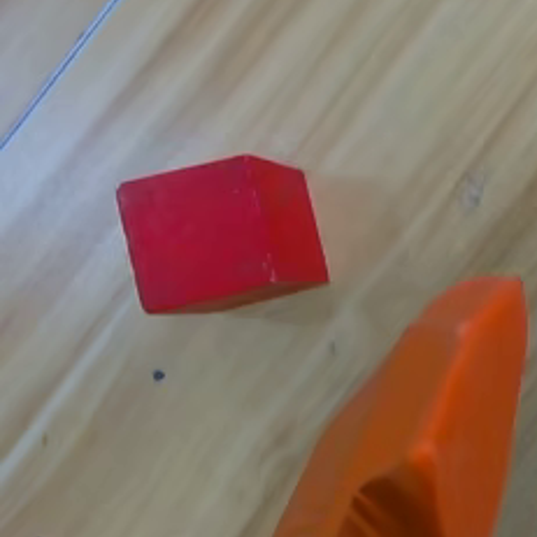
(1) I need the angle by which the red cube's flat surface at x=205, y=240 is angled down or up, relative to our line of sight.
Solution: 3 degrees up
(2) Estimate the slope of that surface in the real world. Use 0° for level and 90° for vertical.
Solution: 0 degrees
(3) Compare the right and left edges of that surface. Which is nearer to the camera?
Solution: Right
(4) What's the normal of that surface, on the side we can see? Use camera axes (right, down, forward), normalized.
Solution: [-0.43, -0.02, -0.90]
